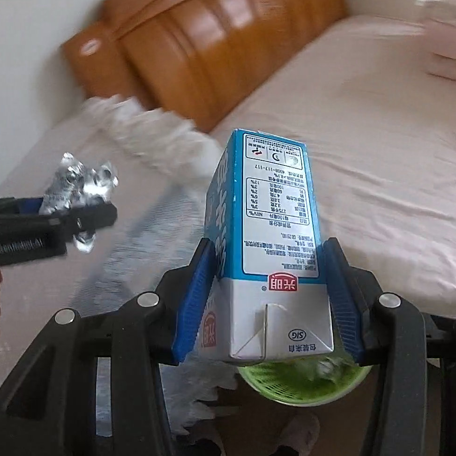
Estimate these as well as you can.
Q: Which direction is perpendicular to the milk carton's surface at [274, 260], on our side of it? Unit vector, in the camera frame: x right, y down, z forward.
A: [0.26, -0.35, -0.90]
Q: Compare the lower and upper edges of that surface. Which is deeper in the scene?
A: the upper edge
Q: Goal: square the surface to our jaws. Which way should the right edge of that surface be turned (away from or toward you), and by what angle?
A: turn it 22 deg toward me
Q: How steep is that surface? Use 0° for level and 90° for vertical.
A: 34 deg
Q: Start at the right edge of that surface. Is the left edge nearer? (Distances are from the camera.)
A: yes
